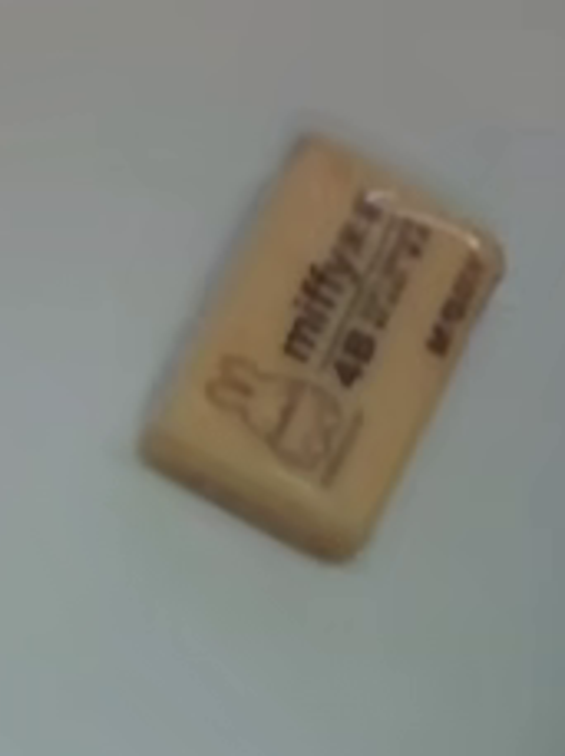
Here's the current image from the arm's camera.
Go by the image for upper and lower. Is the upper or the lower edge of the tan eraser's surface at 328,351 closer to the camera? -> the lower edge
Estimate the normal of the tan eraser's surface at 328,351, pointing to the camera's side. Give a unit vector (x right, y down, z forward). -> (0.21, -0.31, -0.93)
